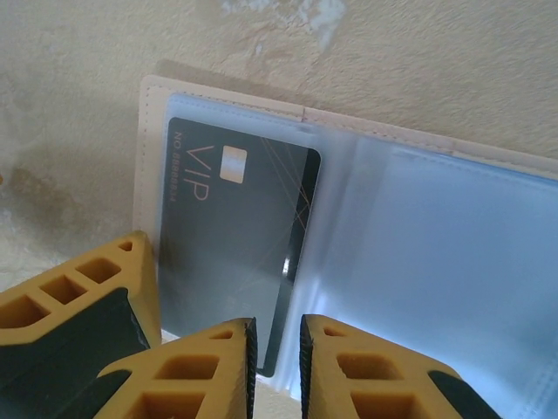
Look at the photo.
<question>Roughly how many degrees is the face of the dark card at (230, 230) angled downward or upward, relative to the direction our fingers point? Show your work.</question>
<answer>Normal (right, down, forward): [-0.30, 0.24, -0.92]
Fingers: [0.01, -0.46, 0.89]
Result: up by 13 deg</answer>
